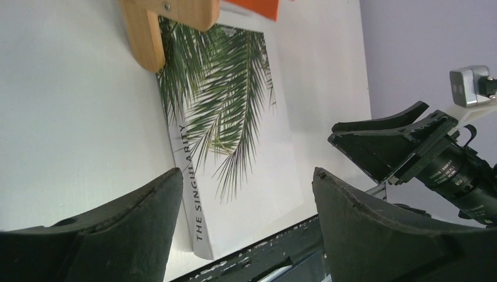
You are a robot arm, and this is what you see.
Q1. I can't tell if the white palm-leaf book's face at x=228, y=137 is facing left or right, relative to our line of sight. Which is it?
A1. Right.

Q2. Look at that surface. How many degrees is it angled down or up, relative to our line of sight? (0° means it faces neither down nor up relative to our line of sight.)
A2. Up by 7 degrees.

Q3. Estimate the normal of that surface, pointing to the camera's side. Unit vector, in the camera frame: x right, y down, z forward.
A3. x=0.71, y=-0.08, z=-0.70

